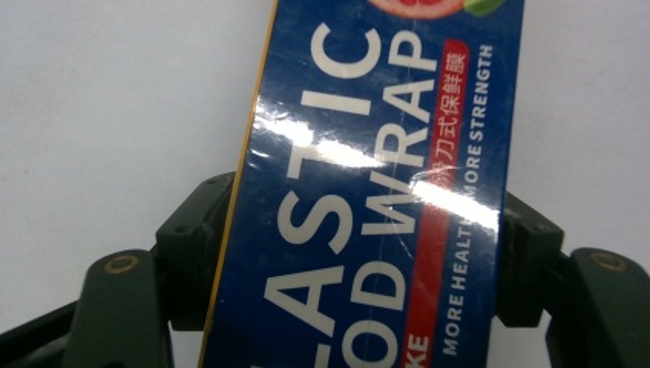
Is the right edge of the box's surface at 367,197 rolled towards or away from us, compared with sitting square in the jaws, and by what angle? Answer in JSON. {"direction": "towards", "degrees": 2}
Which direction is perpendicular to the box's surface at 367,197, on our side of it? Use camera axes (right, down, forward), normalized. [-0.02, -0.14, -0.99]
